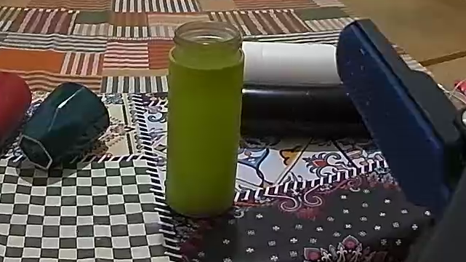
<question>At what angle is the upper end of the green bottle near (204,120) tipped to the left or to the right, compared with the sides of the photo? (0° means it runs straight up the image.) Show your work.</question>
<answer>Ends: upper (206,22); lower (199,217)
Result: Right by 2°</answer>
